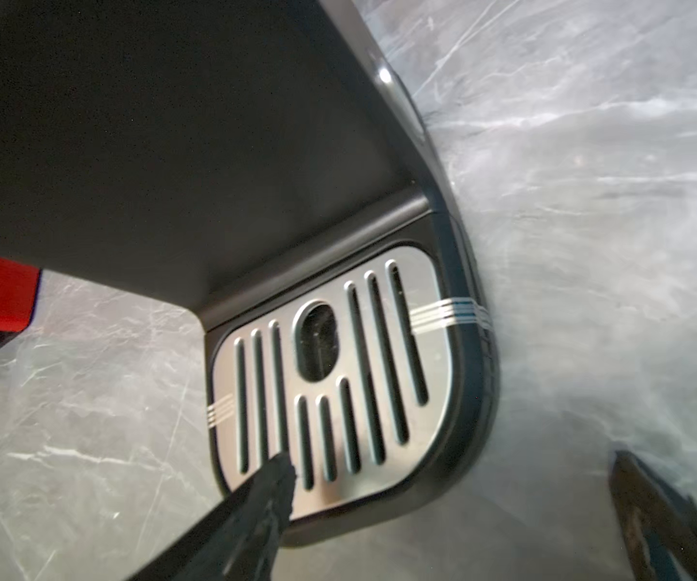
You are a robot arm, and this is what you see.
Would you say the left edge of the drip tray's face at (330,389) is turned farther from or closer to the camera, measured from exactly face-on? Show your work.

Normal (right, down, forward): [-0.61, -0.27, -0.75]
Result: farther

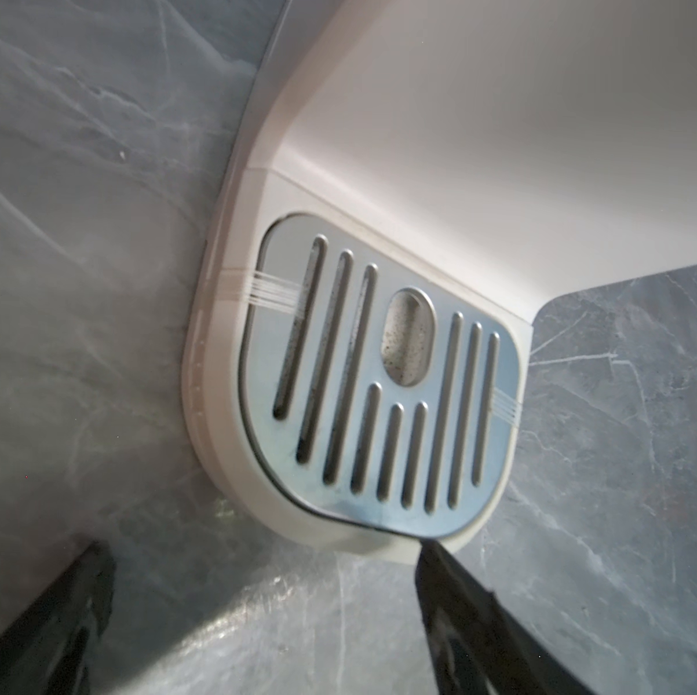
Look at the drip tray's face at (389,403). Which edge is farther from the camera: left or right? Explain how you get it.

Normal (right, down, forward): [0.58, -0.04, -0.81]
Result: right

